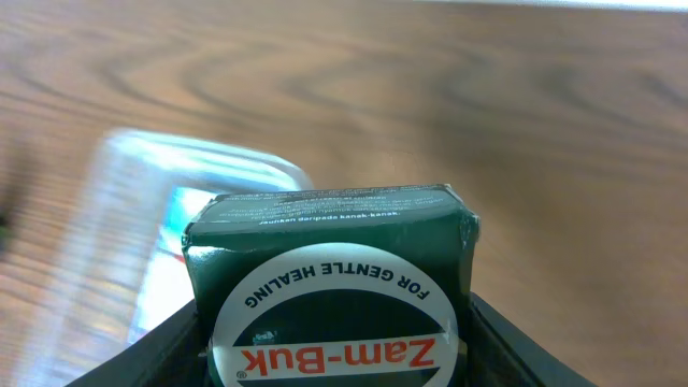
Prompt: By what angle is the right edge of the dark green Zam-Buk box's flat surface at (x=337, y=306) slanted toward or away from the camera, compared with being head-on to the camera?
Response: 2 degrees away

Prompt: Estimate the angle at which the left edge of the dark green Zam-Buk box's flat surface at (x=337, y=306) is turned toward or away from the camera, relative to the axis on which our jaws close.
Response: 3 degrees toward

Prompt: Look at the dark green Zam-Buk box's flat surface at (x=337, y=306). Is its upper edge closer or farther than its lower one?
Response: closer

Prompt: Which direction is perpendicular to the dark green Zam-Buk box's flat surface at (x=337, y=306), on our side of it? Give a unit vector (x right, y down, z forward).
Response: [0.06, 0.20, -0.98]

